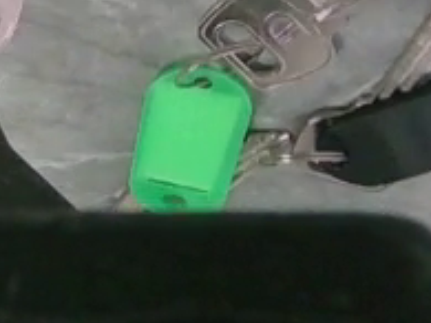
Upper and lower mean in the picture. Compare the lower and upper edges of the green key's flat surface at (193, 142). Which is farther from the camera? Lower
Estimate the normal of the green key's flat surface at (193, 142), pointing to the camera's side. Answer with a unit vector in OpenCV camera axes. x=-0.10, y=0.74, z=-0.67
